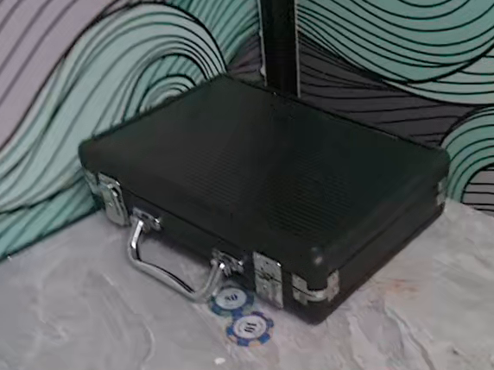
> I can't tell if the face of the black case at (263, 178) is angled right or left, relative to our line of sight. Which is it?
Left.
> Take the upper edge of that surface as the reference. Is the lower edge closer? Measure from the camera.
Yes.
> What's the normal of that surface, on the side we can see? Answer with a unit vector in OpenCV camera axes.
x=-0.09, y=-0.88, z=-0.47
